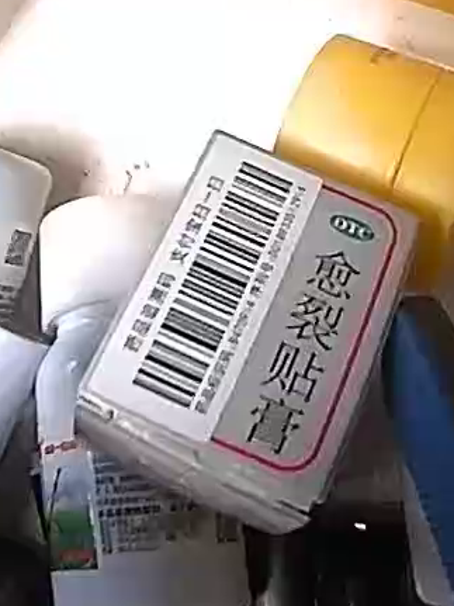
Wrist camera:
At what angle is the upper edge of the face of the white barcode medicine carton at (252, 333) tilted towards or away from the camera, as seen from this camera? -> away by 12 degrees
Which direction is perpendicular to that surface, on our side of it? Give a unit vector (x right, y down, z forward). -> (0.09, -0.23, -0.97)
